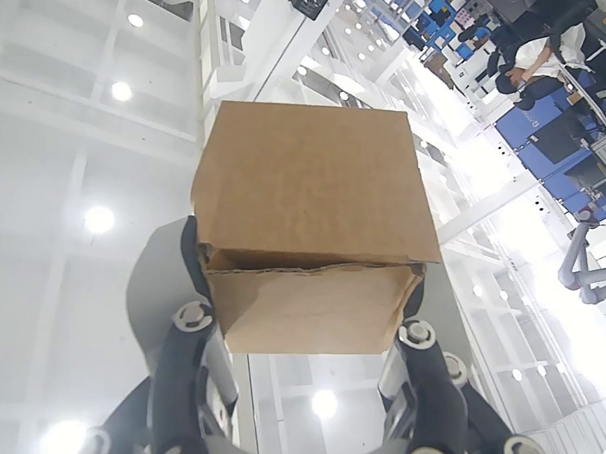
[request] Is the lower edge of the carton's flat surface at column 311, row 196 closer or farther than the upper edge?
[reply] Closer.
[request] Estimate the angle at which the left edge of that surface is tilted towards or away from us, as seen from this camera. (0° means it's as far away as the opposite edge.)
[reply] Towards by 4°.
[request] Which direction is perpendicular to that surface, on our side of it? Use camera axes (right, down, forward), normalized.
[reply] (0.03, -0.61, -0.80)
